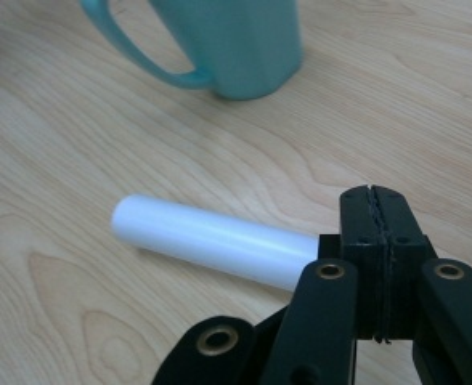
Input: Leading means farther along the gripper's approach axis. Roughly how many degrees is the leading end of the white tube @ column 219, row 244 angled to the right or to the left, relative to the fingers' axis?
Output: 73 degrees left.
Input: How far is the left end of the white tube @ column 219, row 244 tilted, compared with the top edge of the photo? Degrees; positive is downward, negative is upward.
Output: -15
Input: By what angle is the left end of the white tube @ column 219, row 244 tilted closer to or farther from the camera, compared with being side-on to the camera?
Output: 32 degrees farther.
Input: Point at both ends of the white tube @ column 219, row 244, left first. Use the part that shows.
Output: column 112, row 215 and column 312, row 269
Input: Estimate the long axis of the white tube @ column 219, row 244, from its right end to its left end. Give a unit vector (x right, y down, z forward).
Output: (-0.85, -0.20, 0.50)
